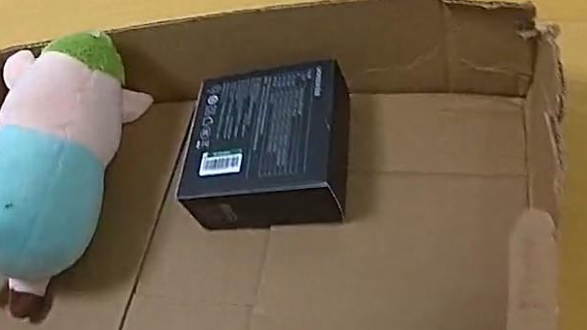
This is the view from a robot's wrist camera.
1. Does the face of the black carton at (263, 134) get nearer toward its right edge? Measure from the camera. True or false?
true
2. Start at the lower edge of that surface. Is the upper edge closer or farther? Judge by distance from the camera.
farther
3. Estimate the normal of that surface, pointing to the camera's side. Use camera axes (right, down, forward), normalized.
(-0.31, -0.52, -0.80)
